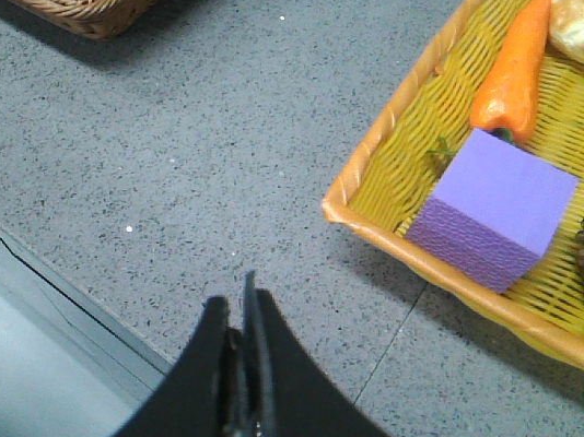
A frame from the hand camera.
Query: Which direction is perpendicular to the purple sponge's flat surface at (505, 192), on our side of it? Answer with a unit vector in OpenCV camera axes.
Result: [0.14, -0.50, -0.86]
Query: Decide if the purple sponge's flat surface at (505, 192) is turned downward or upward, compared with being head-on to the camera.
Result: up
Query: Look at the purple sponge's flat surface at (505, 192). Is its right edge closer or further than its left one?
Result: further
